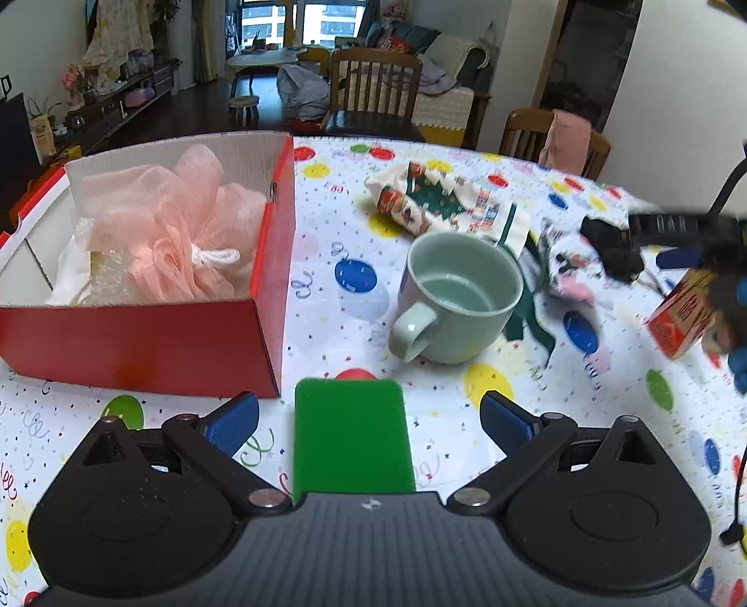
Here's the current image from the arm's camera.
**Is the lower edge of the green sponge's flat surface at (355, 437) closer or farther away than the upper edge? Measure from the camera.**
closer

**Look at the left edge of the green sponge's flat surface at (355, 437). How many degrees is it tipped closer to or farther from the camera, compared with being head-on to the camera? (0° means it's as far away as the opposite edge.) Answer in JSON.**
{"direction": "closer", "degrees": 4}

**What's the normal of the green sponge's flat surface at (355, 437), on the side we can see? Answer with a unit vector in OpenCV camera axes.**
[0.11, -0.68, -0.72]

